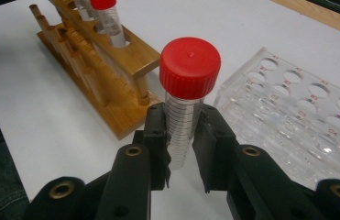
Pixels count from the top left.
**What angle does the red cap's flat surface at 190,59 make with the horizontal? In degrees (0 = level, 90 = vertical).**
6°

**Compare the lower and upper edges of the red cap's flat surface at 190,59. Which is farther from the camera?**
upper

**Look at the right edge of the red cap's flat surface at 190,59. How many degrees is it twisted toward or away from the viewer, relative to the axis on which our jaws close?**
toward by 2°

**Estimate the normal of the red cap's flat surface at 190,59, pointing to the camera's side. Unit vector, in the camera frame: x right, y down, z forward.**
[0.01, -0.47, -0.88]

